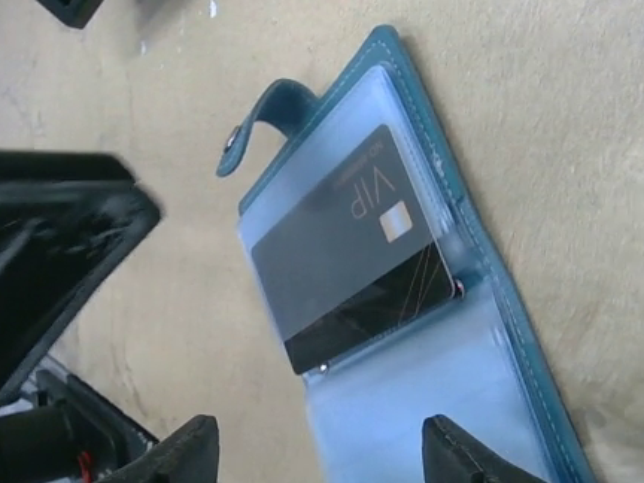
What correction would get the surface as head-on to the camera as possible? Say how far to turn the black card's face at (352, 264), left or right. Turn it 48° right.
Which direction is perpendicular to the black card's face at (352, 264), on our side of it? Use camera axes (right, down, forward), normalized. (-0.77, 0.07, -0.63)
